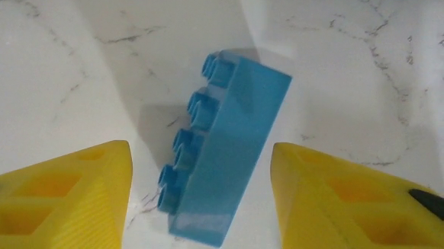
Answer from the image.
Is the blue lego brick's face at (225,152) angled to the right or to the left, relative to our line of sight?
Right
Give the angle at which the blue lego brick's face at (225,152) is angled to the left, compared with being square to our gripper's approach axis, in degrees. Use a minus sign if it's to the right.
-5
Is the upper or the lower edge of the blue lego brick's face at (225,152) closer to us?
Upper
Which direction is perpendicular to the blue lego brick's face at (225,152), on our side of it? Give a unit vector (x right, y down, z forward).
[0.14, 0.32, -0.94]
